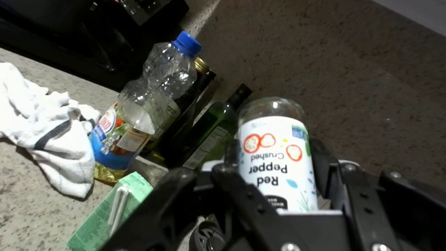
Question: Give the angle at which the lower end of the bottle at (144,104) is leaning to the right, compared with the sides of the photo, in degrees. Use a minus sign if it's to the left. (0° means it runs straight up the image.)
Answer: -36

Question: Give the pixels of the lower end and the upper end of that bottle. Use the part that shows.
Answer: (92,176) and (192,37)

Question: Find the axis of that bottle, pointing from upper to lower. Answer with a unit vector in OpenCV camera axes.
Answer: [-0.60, 0.80, 0.07]

